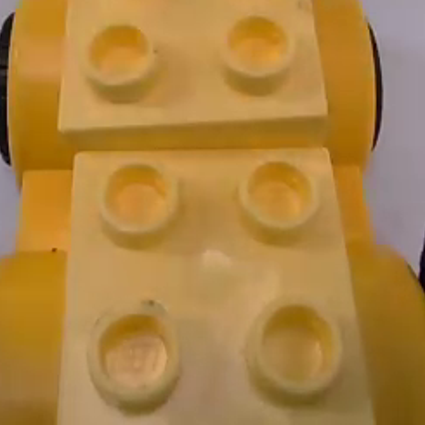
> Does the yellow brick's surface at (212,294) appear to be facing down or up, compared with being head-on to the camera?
up
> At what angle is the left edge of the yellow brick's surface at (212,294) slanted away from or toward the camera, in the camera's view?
toward by 2°
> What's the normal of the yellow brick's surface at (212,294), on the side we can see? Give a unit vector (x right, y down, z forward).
(0.04, -0.33, -0.94)
